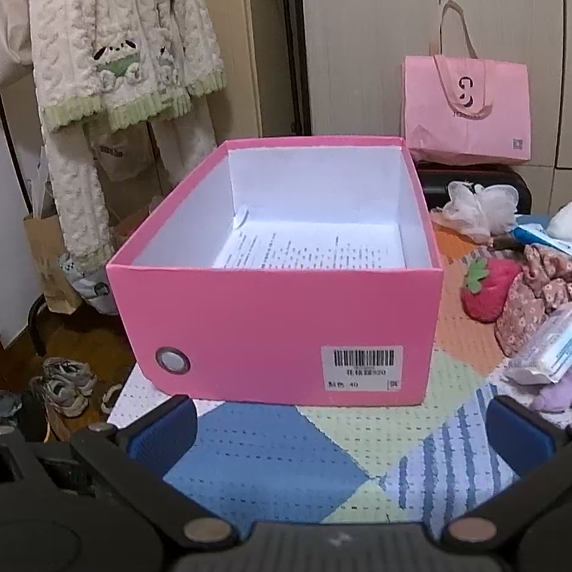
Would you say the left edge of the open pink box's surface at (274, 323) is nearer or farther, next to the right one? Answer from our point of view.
farther

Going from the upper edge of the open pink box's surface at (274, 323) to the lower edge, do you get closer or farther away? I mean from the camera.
farther away

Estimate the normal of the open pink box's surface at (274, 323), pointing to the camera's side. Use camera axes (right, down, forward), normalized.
[-0.16, 0.55, -0.82]

